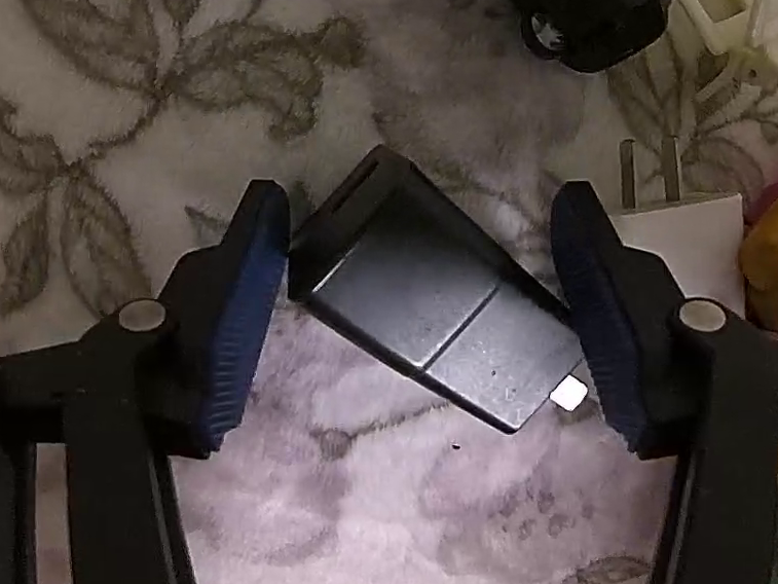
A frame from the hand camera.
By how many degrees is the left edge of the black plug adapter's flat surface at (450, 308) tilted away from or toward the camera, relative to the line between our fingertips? toward the camera by 13 deg
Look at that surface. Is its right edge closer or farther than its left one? farther
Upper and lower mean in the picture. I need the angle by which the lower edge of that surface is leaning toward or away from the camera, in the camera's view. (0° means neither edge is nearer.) away from the camera by 21 deg
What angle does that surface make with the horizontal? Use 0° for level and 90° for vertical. 7 deg
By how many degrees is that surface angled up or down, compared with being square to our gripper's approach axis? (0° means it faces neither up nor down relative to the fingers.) up by 20 deg
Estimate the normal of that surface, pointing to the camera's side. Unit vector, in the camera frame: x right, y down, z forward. (0.19, 0.32, -0.93)
